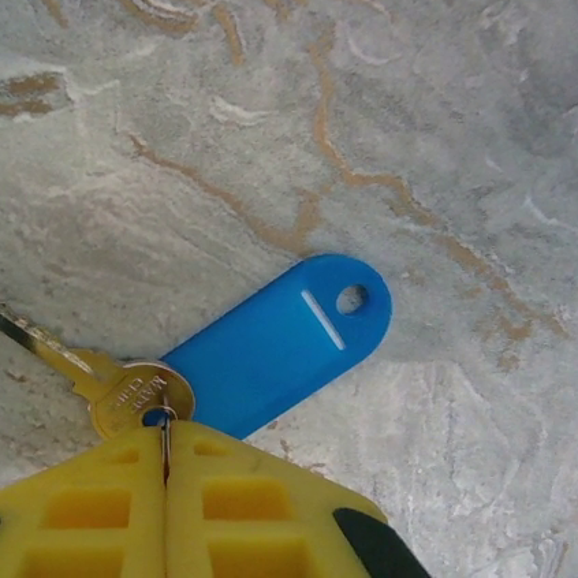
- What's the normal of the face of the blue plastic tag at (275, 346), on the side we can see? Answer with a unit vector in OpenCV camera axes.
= x=0.32, y=0.36, z=-0.88
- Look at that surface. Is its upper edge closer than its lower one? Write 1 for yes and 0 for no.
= 1
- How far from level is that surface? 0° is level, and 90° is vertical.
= 4°
